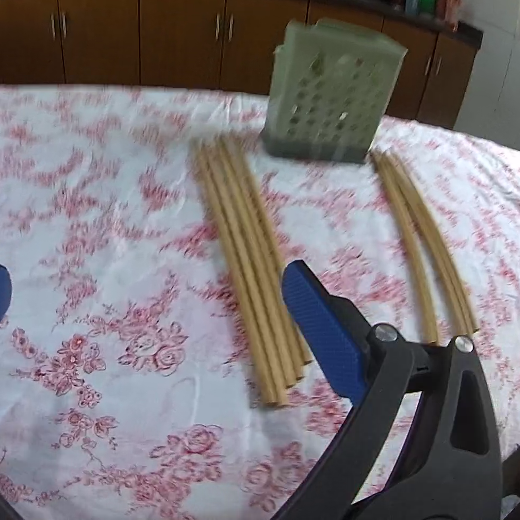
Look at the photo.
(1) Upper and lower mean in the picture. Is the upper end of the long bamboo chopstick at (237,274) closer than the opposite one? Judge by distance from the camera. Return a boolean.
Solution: False
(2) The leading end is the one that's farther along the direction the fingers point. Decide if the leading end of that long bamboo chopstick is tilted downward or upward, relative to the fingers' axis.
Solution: Up.
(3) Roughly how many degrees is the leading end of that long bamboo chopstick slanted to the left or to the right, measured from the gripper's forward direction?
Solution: Left by 3 degrees.
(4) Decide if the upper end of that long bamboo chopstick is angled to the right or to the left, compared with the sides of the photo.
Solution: Left.
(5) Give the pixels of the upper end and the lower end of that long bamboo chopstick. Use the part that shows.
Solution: (195,143) and (272,405)
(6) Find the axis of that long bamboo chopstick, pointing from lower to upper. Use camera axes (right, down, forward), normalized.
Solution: [-0.30, -0.77, 0.56]
